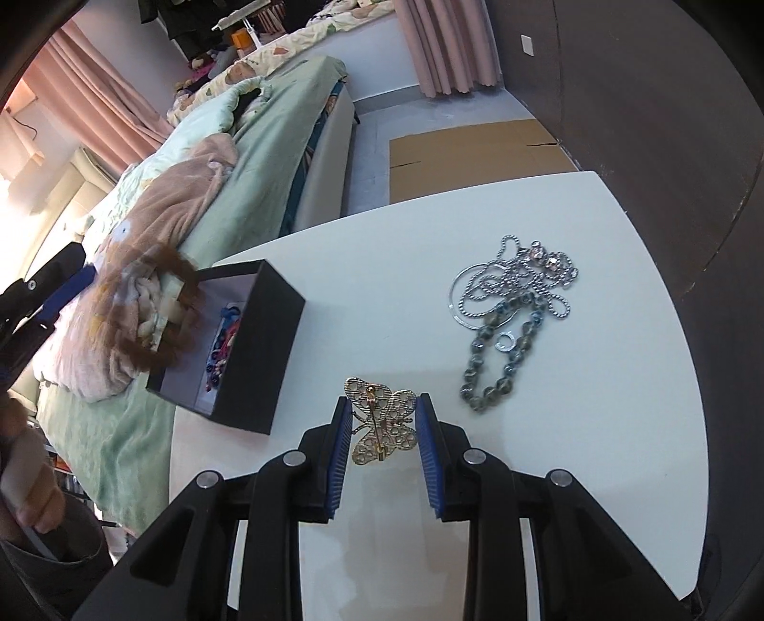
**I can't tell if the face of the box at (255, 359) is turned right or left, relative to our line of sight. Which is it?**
right

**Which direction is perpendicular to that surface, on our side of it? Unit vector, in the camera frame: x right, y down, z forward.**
(0.94, 0.01, -0.35)

